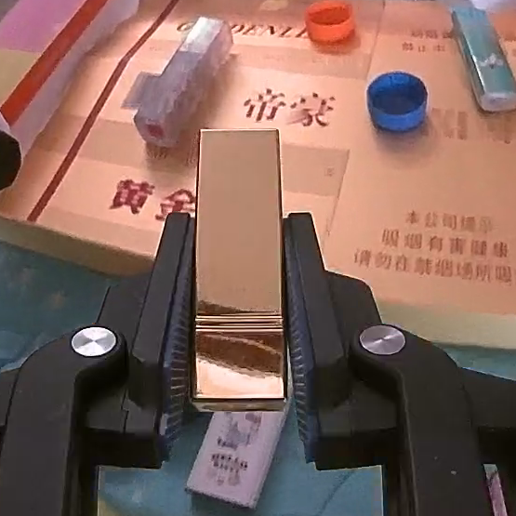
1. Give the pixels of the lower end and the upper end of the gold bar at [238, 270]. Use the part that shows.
[239, 410] and [238, 129]
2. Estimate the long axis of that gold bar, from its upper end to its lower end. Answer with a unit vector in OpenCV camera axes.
x=0.02, y=0.91, z=-0.41
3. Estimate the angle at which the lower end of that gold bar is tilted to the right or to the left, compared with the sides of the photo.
0°
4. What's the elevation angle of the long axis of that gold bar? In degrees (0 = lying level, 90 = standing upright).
6°
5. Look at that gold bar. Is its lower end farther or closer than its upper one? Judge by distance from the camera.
closer
